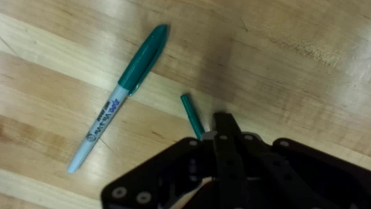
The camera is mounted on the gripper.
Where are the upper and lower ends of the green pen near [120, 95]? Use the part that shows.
[166, 25] and [68, 172]
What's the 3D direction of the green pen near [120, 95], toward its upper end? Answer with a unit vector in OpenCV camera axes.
[0.59, -0.77, -0.23]
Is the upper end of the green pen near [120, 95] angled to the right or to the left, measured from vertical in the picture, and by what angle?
right by 34°
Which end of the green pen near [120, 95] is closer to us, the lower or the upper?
upper
